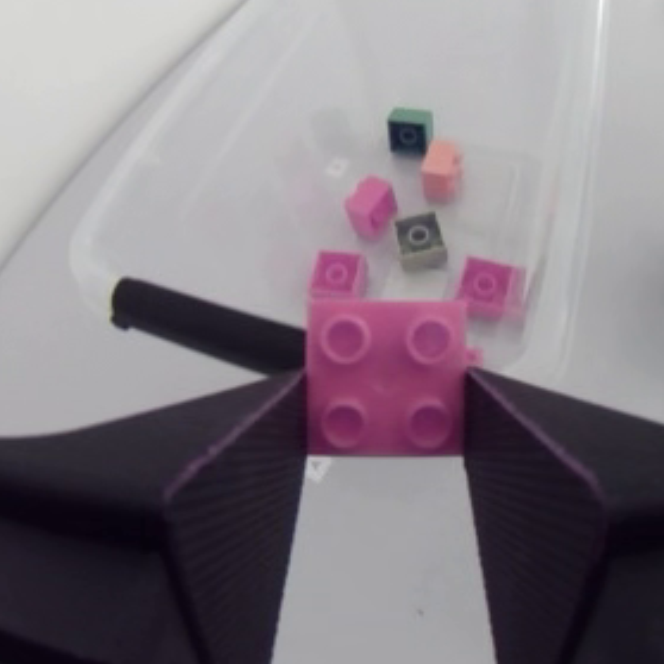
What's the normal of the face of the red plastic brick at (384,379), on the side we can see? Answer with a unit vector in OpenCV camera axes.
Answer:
x=-0.08, y=0.05, z=-1.00
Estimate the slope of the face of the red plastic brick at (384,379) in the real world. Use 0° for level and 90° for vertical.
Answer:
29°
